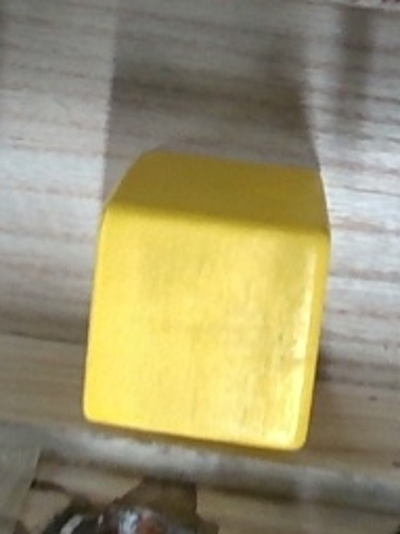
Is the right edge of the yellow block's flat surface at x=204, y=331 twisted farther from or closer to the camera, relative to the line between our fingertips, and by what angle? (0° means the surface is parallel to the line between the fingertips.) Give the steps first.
Normal (right, down, forward): [-0.09, 0.34, -0.94]
Line between the fingertips: [1.00, -0.01, -0.02]
Result: Closer by 5 degrees.

